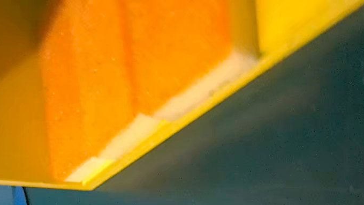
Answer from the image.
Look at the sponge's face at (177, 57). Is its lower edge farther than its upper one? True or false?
false
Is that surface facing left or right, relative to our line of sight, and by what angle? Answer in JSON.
{"direction": "left", "degrees": 57}
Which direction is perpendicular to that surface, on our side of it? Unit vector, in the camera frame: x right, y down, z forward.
x=-0.82, y=-0.12, z=-0.56
